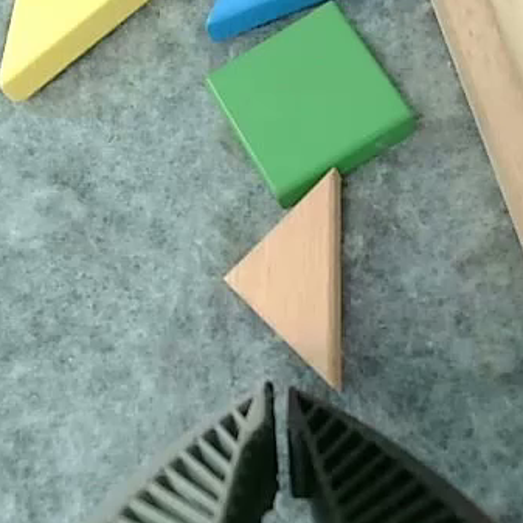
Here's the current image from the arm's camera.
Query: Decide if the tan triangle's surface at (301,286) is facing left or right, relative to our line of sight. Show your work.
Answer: Normal (right, down, forward): x=-0.22, y=-0.29, z=-0.93
Result: Left.
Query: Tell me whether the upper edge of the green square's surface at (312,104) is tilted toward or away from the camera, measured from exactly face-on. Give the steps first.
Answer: Normal (right, down, forward): x=-0.22, y=-0.28, z=-0.93
Result: Away.
